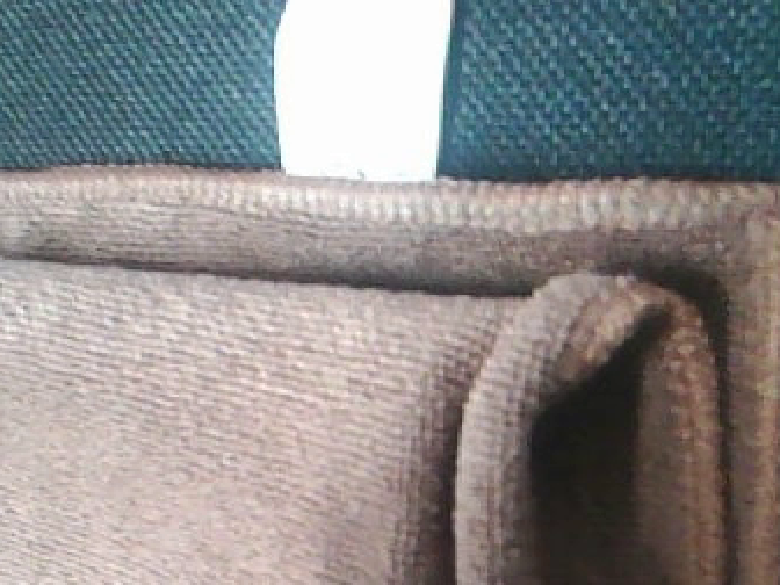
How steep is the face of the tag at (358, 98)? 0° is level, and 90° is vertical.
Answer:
3°.
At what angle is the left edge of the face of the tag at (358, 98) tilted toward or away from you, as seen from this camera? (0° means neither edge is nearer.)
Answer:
31° away from me.
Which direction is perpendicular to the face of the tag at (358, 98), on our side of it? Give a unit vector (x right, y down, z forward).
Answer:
(-0.49, 0.00, -0.87)
